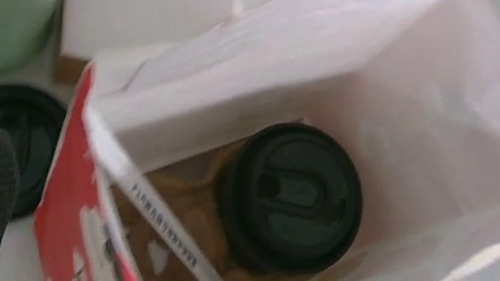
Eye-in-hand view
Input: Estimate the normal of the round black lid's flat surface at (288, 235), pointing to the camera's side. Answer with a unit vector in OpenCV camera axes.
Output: x=0.39, y=-0.24, z=-0.89
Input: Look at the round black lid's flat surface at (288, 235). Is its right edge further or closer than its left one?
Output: Further.
